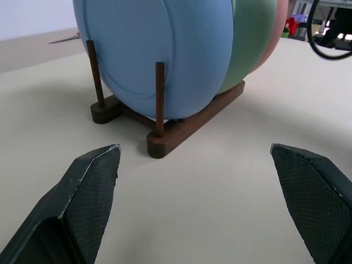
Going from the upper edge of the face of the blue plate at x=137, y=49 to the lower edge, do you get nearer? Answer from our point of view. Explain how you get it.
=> Normal (right, down, forward): [-0.64, 0.47, -0.61]
Result: no
